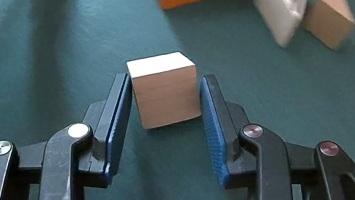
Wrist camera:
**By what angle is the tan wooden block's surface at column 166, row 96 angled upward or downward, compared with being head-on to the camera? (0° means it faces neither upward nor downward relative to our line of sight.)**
Down by 32°.

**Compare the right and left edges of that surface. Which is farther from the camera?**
Right.

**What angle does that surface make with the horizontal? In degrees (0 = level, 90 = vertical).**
56°.

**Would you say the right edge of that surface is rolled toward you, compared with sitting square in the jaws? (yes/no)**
No.

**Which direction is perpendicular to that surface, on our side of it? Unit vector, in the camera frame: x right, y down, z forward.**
x=0.23, y=0.53, z=-0.81

